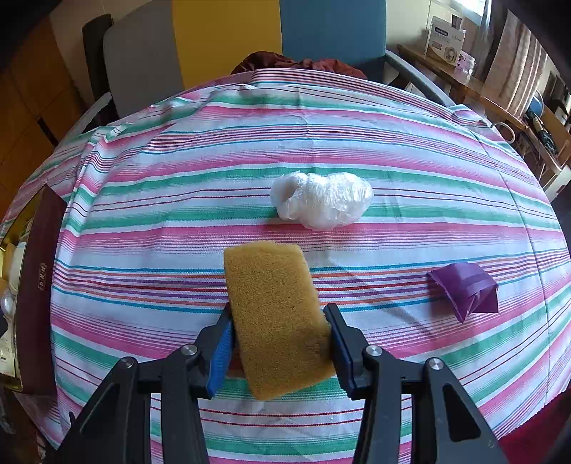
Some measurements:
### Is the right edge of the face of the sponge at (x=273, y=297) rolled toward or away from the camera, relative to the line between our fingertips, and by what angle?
1 degree toward.

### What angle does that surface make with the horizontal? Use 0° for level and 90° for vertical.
7 degrees.

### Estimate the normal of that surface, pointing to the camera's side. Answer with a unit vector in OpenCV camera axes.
(0.01, -0.39, -0.92)

